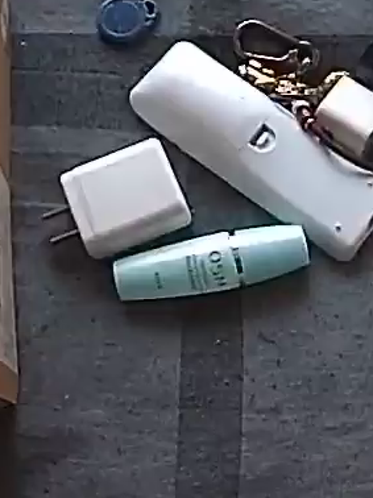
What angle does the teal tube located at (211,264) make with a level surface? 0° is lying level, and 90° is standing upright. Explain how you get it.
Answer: Ends: left (113,282); right (308,243)
Axis, right to left (right, down, forward): [-0.98, 0.20, 0.03]
Up: [-0.06, -0.22, -0.97]
Result: 1 degree
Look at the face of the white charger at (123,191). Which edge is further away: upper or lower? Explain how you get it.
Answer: Normal (right, down, forward): [-0.09, -0.23, -0.97]
Result: upper
